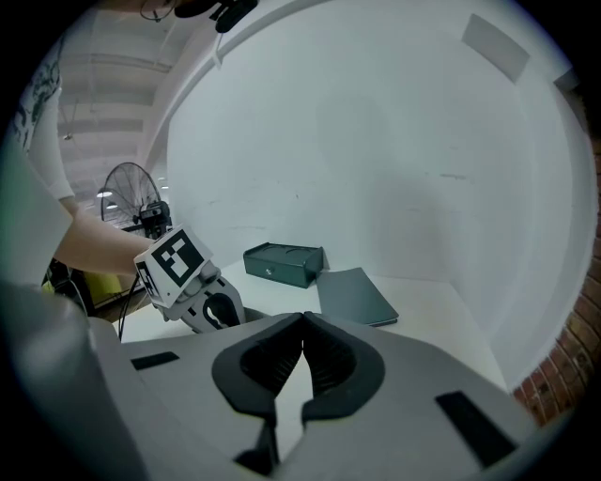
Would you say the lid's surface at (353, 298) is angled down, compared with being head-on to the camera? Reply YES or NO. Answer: NO
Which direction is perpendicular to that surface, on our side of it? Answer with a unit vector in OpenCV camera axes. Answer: (-0.07, -0.96, -0.28)
